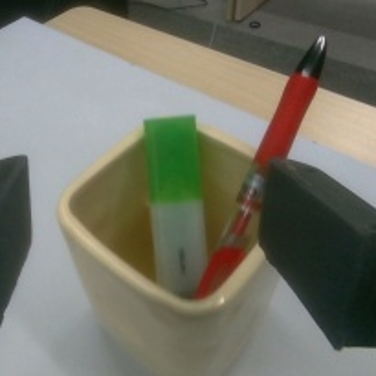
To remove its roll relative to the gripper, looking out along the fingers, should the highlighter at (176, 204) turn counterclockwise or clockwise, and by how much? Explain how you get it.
Ends: upper (169, 118); lower (183, 296)
Axis, lower to upper (right, down, forward): (-0.06, -0.99, -0.14)
Fingers: (-0.19, -0.38, 0.91)
Result: turn it 5° CW

